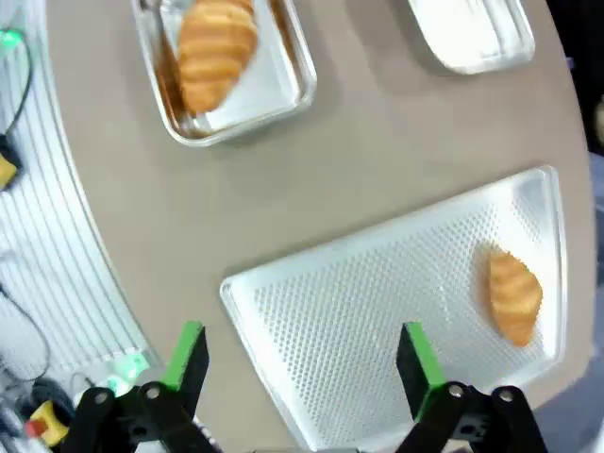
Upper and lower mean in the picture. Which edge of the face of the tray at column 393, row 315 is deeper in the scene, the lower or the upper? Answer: The lower edge.
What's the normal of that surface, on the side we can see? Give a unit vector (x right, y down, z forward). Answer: (0.04, 0.20, -0.98)
